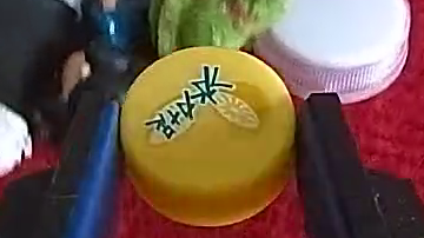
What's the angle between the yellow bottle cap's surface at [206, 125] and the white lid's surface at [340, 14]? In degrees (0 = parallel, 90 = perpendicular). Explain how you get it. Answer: Normal (right, down, forward): (-0.09, -0.42, -0.91)
Other normal: (0.00, -0.56, -0.83)
Result: 11°
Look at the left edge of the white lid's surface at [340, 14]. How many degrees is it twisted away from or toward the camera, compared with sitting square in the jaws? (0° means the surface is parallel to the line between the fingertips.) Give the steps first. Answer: Normal (right, down, forward): (0.00, -0.56, -0.83)
Line between the fingertips: (1.00, 0.00, 0.02)
Result: 1° away
